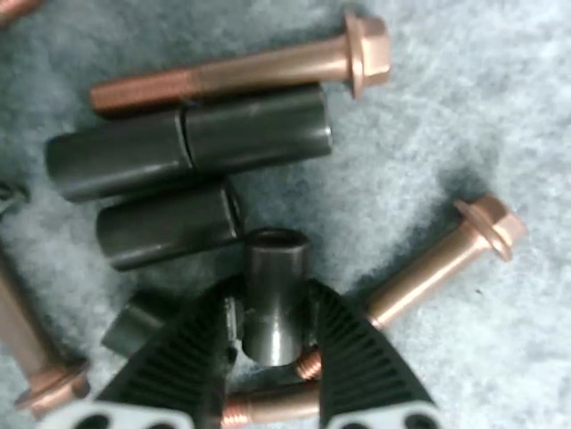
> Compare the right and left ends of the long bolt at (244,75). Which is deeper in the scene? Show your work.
Ends: right (390,51); left (90,100)
Axis, left to right (right, down, forward): (0.98, -0.12, -0.15)
Result: the left end
